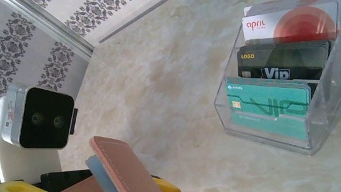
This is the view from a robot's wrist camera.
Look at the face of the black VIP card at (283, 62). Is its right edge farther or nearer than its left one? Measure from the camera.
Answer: nearer
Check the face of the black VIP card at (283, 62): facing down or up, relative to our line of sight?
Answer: down
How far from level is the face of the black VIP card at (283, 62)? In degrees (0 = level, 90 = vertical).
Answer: 46 degrees
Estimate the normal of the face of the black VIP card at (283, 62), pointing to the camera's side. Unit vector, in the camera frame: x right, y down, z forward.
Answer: x=-0.76, y=0.30, z=-0.59
